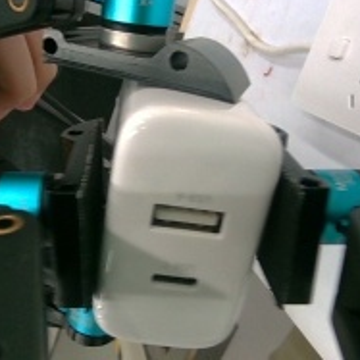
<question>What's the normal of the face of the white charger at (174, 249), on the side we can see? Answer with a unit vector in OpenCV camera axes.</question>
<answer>[0.00, 0.45, -0.89]</answer>
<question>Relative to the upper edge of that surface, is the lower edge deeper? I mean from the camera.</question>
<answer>Yes</answer>
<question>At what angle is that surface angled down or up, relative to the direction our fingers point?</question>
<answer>Down by 2 degrees</answer>
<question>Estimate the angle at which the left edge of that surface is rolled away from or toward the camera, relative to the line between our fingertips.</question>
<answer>Away by 7 degrees</answer>
